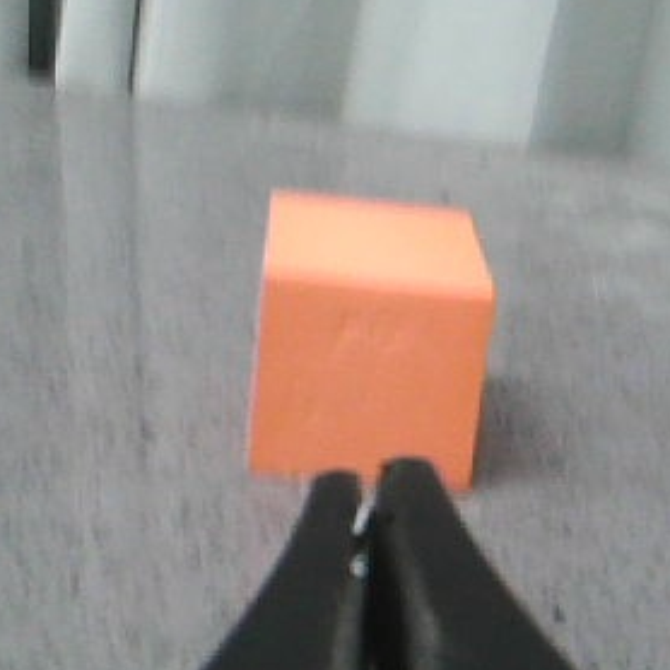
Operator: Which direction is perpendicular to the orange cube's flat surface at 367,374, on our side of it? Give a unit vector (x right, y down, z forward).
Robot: x=-0.01, y=0.44, z=-0.90
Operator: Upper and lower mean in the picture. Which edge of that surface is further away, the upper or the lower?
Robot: lower
